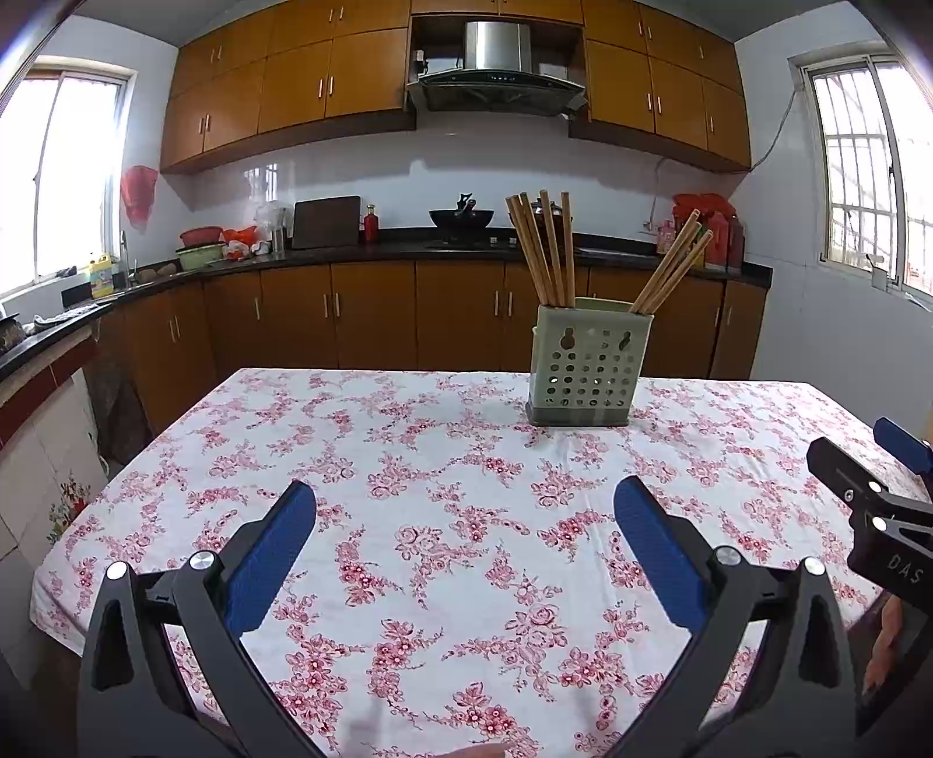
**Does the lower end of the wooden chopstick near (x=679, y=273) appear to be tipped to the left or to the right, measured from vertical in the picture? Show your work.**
Ends: lower (x=646, y=314); upper (x=711, y=230)
Result: to the left

